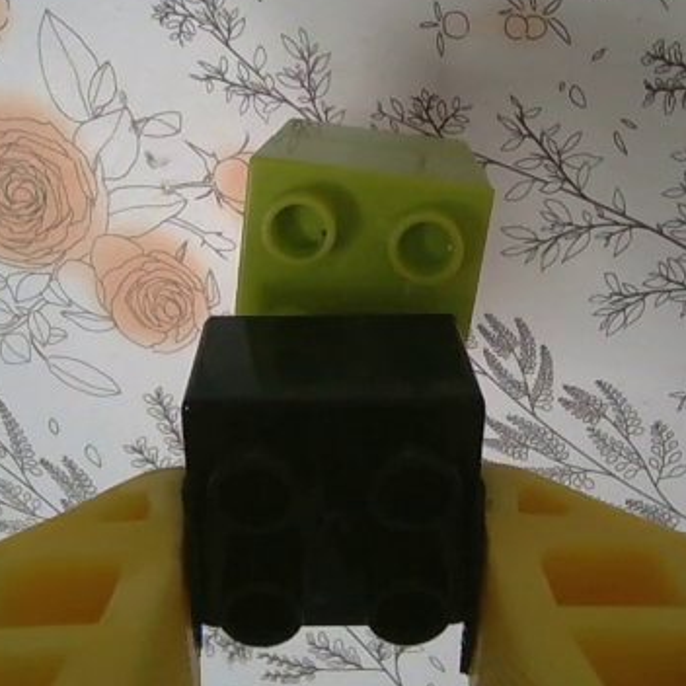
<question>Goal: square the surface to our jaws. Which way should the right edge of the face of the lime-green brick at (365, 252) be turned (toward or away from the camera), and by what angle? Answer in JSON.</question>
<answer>{"turn": "away", "degrees": 5}</answer>
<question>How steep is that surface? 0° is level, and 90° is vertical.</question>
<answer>3 deg</answer>
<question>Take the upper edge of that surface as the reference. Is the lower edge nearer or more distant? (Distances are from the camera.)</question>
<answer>more distant</answer>
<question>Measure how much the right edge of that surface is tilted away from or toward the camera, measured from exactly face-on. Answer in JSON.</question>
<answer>{"direction": "toward", "degrees": 2}</answer>
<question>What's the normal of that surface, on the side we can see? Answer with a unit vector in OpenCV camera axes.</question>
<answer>x=-0.06, y=0.47, z=-0.88</answer>
